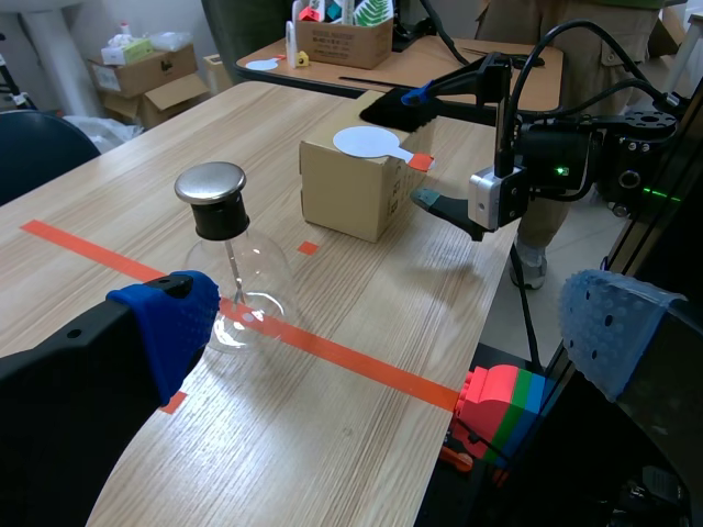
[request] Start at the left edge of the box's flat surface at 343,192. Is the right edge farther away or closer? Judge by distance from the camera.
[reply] closer
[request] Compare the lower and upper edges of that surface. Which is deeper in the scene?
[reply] the lower edge
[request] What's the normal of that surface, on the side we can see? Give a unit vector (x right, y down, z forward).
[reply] x=-0.44, y=0.58, z=-0.68
